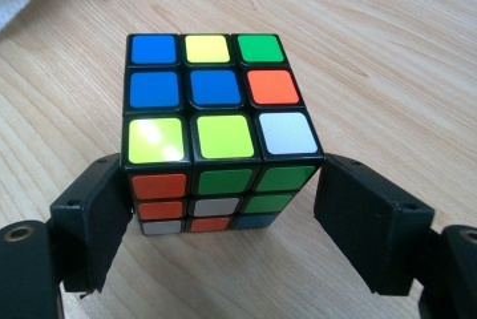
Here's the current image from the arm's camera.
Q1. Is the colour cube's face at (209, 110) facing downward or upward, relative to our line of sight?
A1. up

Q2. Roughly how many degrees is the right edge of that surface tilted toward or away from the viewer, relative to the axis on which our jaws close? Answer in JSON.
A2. {"direction": "away", "degrees": 2}

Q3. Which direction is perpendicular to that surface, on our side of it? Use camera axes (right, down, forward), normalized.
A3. x=0.18, y=-0.48, z=-0.86

